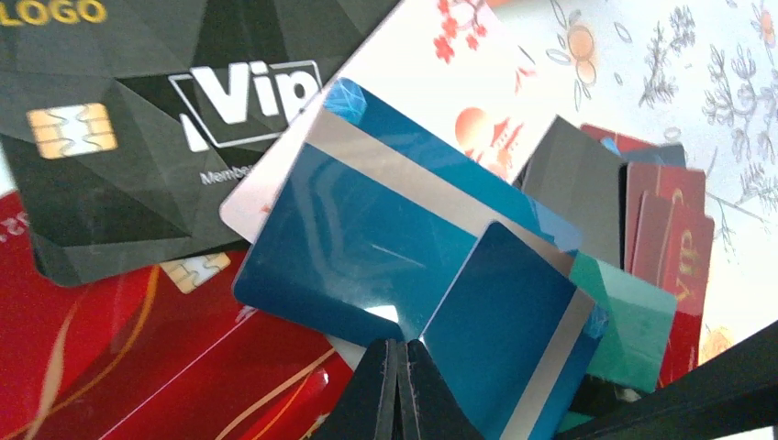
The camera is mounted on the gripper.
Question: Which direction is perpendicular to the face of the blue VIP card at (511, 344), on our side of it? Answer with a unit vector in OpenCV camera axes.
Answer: [0.36, 0.02, -0.93]

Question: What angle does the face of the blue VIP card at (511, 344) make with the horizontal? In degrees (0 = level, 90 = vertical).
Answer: 6 degrees

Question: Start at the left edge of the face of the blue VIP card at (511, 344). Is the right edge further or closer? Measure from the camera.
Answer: Further

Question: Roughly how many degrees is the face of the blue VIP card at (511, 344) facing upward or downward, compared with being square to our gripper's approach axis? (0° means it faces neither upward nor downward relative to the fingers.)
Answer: Up by 24 degrees

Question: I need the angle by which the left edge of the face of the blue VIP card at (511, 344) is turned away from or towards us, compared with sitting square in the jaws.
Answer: Towards by 22 degrees

